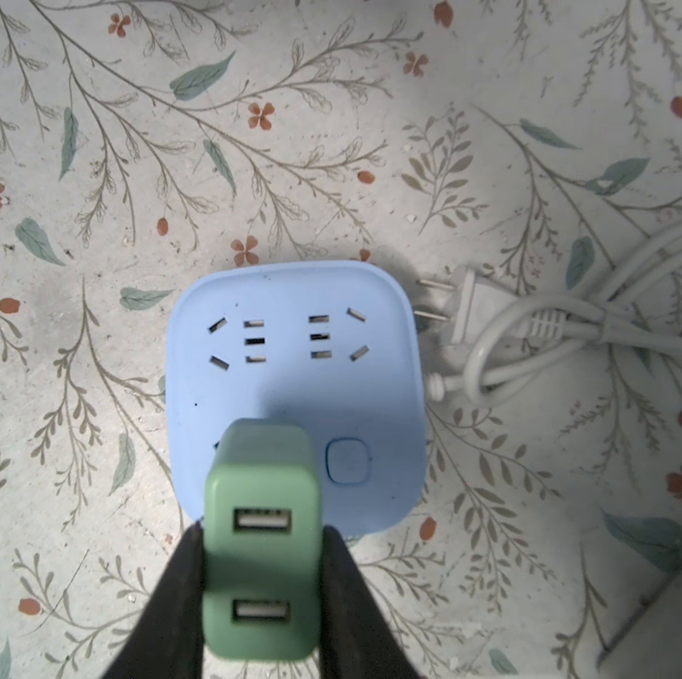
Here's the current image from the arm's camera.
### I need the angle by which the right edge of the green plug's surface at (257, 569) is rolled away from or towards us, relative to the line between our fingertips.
towards by 1°

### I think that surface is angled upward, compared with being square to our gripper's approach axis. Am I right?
yes

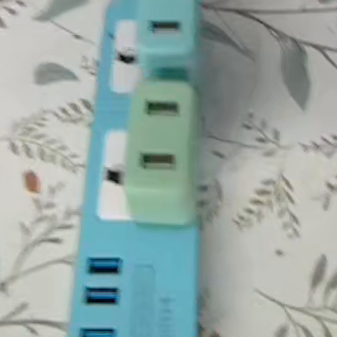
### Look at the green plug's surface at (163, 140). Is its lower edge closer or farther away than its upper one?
closer

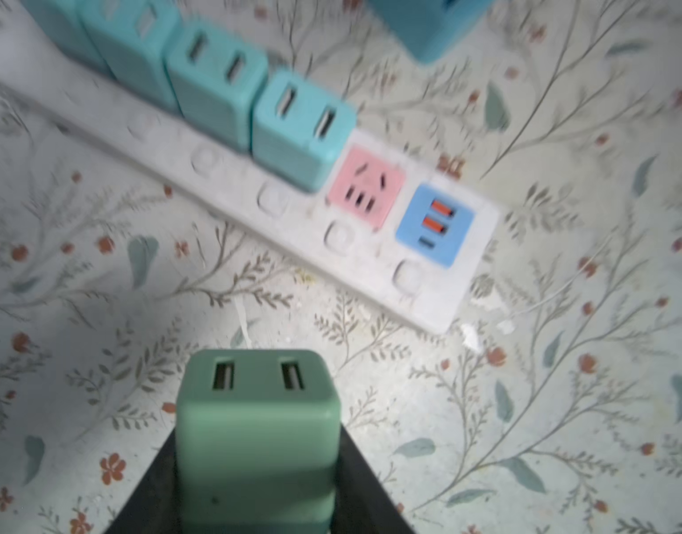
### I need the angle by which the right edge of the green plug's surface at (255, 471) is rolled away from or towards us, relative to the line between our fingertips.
0°

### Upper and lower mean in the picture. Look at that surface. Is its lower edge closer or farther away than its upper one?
farther away

